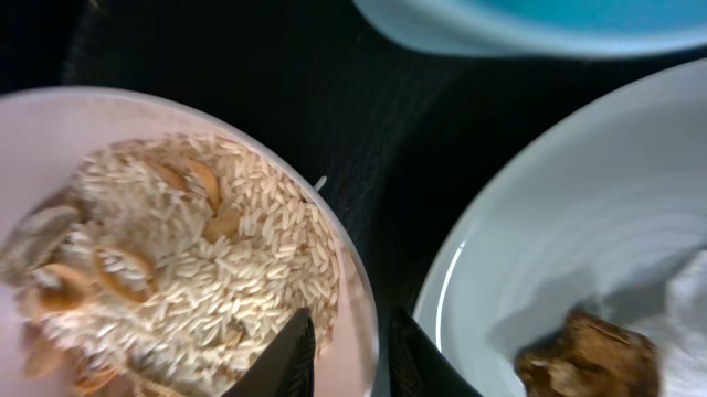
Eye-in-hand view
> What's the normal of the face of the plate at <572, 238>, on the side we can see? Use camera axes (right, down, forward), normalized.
[0.01, 0.28, -0.96]
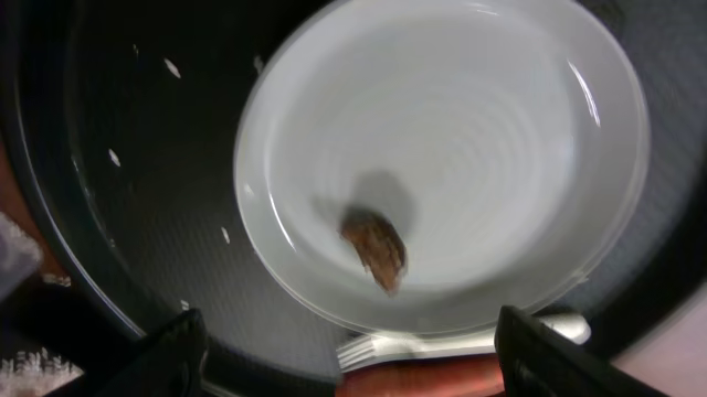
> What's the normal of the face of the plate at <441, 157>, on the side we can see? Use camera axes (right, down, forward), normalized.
[-0.02, 0.47, -0.88]
